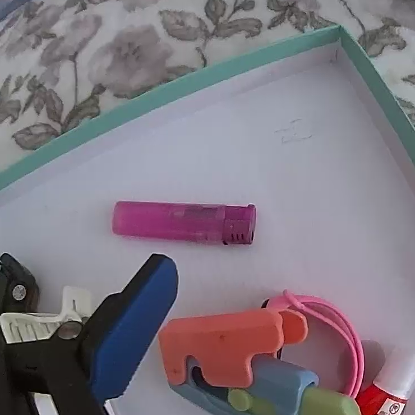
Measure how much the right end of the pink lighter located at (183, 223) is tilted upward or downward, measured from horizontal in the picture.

down by 4 degrees

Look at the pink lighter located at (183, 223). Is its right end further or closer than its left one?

closer

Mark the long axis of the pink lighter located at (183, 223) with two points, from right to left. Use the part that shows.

(256, 226) and (111, 217)

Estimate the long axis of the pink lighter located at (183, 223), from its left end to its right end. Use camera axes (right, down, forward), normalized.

x=0.95, y=0.03, z=-0.32

